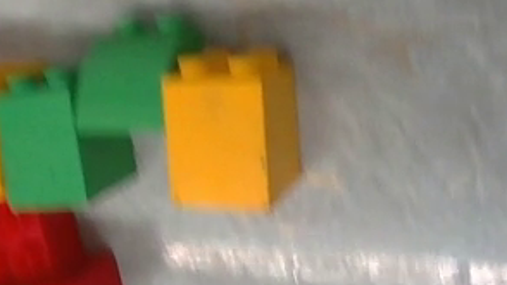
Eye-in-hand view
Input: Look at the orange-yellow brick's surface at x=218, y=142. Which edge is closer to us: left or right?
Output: Right.
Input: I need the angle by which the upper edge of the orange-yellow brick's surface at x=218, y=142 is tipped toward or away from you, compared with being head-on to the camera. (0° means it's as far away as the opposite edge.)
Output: Toward by 14 deg.
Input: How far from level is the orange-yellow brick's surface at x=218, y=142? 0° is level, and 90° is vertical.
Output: 1 deg.
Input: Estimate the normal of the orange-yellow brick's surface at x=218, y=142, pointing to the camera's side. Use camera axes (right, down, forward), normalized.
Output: (-0.35, 0.23, -0.91)
